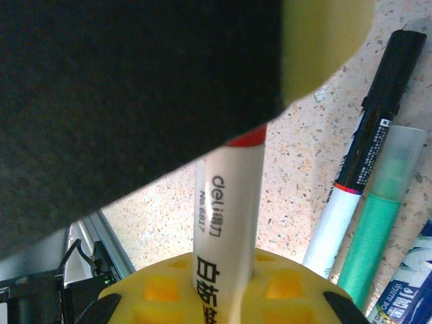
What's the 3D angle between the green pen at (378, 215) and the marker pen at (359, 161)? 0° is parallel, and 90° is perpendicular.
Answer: 4 deg
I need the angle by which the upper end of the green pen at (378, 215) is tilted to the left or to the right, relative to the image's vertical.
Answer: 20 deg right
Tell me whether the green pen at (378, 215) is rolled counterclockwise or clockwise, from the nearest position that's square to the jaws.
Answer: CW
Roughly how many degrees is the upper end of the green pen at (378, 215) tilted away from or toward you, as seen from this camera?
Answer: 14 deg toward
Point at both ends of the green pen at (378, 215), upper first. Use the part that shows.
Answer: (409, 127) and (347, 302)
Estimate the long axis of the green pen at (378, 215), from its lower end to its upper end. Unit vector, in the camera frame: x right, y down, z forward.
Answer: x=0.20, y=-0.96, z=-0.20
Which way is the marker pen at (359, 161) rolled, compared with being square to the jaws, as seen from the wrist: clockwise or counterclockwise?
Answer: CW
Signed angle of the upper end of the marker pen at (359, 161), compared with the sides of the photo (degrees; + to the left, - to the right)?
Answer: -22
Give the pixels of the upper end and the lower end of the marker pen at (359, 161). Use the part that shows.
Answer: (412, 30) and (313, 271)
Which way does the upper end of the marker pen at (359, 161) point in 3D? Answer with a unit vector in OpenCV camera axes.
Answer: x=0.24, y=-0.94, z=-0.26
